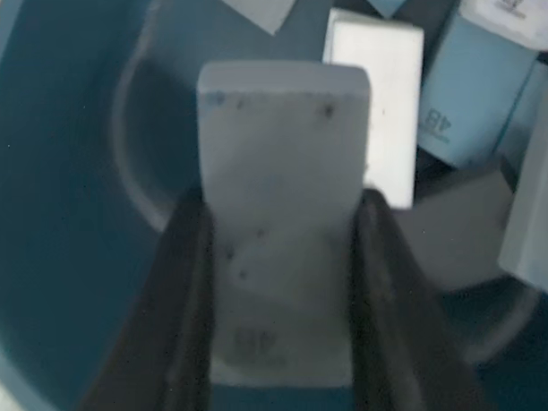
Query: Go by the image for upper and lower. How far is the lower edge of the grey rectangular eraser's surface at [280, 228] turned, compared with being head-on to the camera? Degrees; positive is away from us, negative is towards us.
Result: 33
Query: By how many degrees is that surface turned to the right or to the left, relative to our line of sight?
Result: 1 degree right
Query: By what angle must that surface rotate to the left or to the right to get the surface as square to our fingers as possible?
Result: Turn it 2 degrees left
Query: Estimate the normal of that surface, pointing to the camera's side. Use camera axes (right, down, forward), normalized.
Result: x=0.00, y=0.52, z=-0.85
